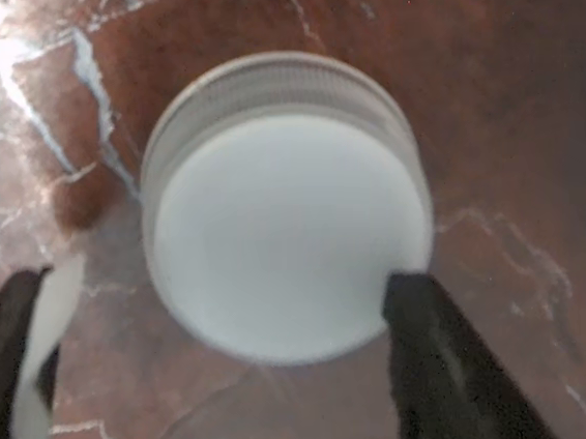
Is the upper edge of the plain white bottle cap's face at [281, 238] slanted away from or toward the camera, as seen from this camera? Toward
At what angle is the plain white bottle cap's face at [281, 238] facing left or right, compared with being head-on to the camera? Right by 4°
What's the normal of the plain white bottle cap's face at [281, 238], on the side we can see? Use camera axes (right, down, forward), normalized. [0.07, 0.58, -0.81]
